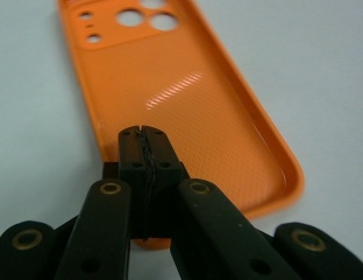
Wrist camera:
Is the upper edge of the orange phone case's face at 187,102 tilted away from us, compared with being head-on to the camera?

Yes.

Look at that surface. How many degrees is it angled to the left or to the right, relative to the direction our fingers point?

Left by 2°.

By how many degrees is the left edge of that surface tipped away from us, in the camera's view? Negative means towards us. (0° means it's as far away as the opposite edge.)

-15

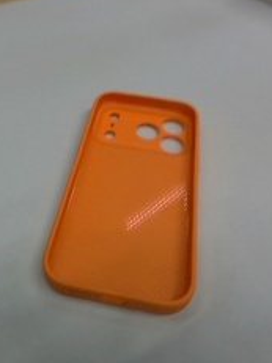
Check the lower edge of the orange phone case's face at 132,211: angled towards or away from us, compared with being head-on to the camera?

Towards.

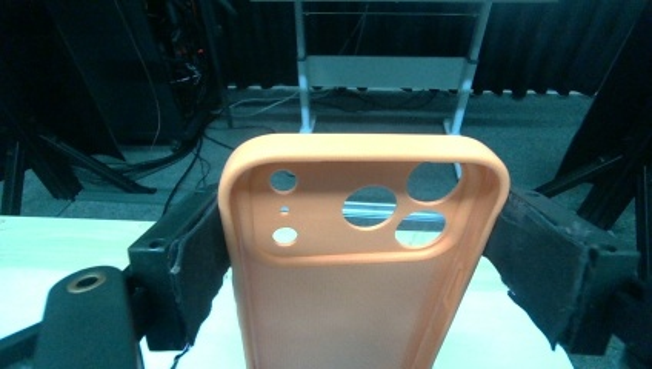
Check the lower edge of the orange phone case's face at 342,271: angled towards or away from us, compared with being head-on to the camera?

Away.

